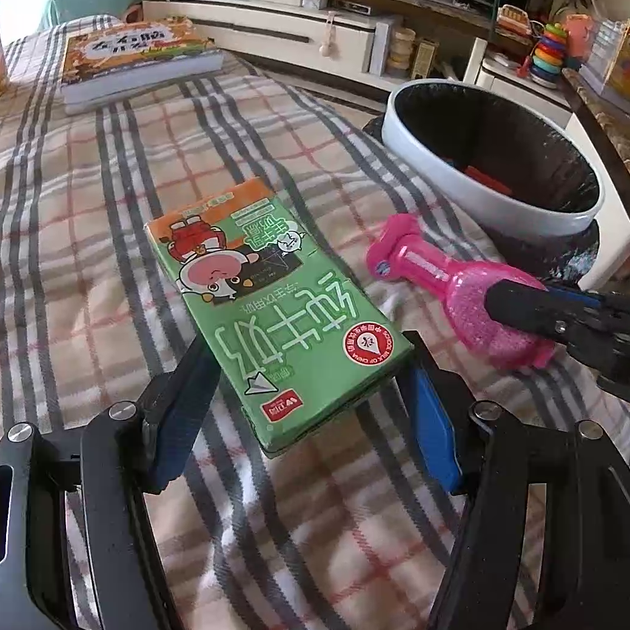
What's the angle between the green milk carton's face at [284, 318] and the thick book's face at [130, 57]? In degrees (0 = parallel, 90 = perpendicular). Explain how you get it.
Normal (right, down, forward): (0.09, -0.48, -0.87)
Other normal: (0.16, -0.50, -0.85)
Result: 4 deg
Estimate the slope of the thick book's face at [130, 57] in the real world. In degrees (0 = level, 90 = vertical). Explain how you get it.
Normal (right, down, forward): (0.16, -0.50, -0.85)
Up: (0.11, -0.48, -0.87)
Result: 3 deg
